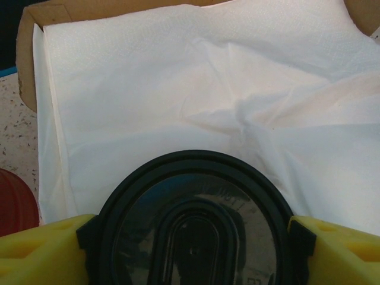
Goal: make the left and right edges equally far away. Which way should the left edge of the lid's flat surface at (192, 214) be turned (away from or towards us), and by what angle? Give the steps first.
Normal (right, down, forward): x=-0.03, y=-0.41, z=-0.91
Result: Turn it towards us by 1°

